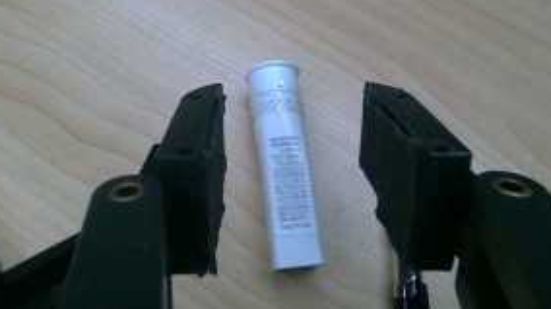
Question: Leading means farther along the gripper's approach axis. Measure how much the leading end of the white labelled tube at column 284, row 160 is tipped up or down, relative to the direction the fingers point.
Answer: Up by 47°

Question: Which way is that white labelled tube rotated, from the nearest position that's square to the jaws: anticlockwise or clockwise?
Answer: Anticlockwise

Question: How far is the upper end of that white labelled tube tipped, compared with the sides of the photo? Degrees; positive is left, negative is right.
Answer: 8

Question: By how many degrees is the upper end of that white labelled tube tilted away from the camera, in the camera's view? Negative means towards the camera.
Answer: 15

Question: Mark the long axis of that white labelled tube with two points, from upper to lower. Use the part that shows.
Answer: column 271, row 60 and column 298, row 269

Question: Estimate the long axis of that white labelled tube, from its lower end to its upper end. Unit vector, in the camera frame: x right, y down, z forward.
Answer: x=-0.12, y=-0.96, z=0.26

